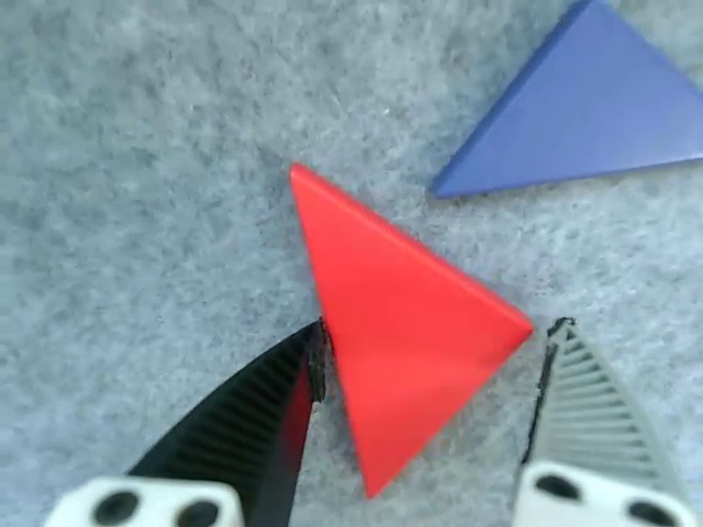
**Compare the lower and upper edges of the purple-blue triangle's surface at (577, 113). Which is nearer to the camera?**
The upper edge.

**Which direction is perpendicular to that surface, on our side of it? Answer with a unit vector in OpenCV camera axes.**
[-0.05, 0.40, -0.91]

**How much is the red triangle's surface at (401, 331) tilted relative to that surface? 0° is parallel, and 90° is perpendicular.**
1 deg.

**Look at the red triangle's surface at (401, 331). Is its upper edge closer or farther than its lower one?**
Closer.

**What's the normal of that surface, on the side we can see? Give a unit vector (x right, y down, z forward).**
[-0.06, 0.38, -0.92]

